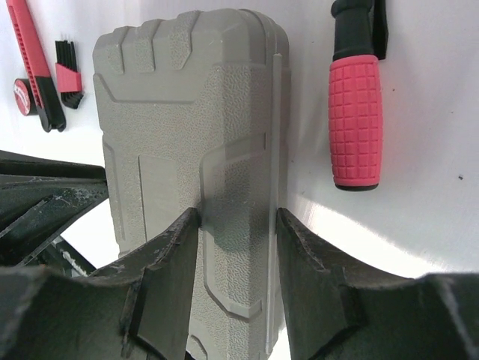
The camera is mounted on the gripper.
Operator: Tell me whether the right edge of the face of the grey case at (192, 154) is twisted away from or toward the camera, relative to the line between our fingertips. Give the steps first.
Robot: Normal (right, down, forward): x=-0.58, y=0.25, z=-0.78
Line between the fingertips: x=1.00, y=0.00, z=0.00
Result: Toward the camera.
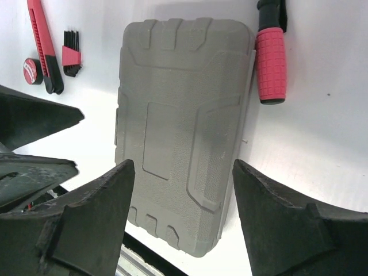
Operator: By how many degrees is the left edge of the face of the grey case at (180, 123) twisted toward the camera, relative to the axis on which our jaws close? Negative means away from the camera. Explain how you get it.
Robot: Normal (right, down, forward): x=-0.50, y=0.13, z=-0.85
Line between the fingertips: x=1.00, y=0.00, z=0.00
Result: -30
